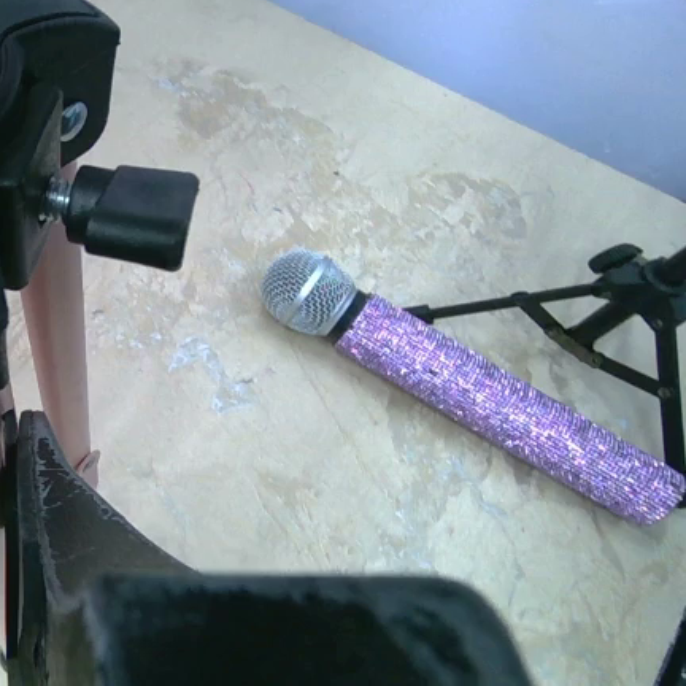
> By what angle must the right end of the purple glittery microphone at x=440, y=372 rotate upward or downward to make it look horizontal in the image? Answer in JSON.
{"turn": "up", "degrees": 31}
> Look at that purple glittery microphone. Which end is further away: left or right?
The right end
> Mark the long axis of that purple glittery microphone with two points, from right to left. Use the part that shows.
x=671, y=509 and x=268, y=268
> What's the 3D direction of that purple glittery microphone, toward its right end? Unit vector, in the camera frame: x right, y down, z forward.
x=0.83, y=0.55, z=0.10
